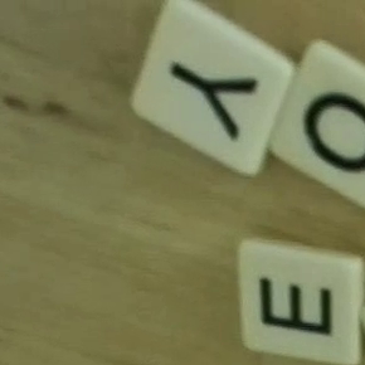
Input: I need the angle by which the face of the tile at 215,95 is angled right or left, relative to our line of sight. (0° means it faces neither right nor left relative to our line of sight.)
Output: left by 25 deg
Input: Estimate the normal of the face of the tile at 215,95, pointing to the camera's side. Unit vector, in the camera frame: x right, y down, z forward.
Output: x=-0.45, y=0.20, z=-0.87
